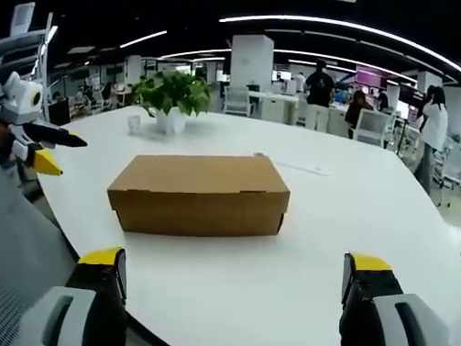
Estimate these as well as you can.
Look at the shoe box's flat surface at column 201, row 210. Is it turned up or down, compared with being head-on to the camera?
Down
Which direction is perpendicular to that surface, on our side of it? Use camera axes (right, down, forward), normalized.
x=0.07, y=0.48, z=-0.87
